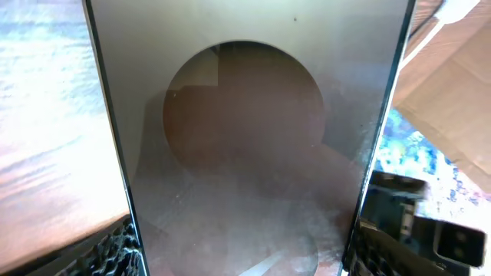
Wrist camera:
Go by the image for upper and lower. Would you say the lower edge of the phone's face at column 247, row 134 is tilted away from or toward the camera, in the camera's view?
Away.
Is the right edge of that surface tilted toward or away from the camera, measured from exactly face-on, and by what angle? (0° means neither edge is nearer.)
0 degrees.
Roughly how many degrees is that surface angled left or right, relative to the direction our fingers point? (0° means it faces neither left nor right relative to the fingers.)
0 degrees.
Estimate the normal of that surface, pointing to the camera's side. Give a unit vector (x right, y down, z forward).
x=0.00, y=0.42, z=-0.91
